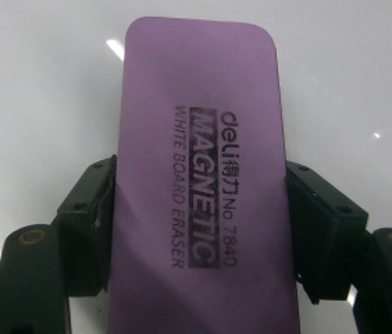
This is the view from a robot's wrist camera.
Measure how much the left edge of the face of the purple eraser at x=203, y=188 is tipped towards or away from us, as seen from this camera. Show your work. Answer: Normal (right, down, forward): x=0.16, y=-0.22, z=-0.96
Result: 11 deg towards us.
